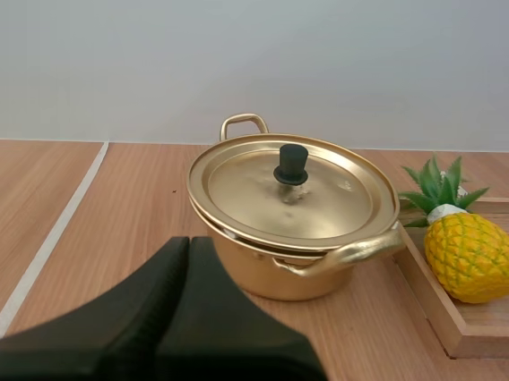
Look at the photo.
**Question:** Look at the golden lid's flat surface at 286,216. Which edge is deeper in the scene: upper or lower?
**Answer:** the upper edge

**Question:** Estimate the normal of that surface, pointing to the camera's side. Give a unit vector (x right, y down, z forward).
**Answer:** [0.07, -0.84, -0.54]

